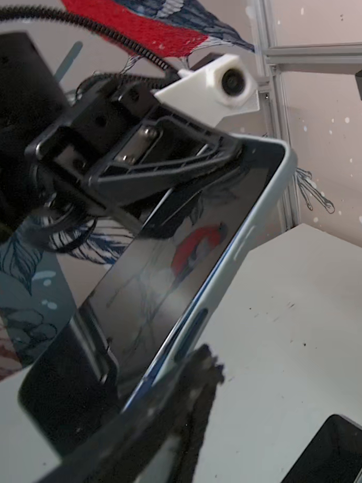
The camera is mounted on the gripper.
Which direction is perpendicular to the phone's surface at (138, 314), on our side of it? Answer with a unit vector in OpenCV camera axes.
(-0.70, -0.47, -0.53)
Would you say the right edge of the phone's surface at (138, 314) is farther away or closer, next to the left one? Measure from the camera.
closer
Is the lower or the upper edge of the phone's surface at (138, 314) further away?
the upper edge
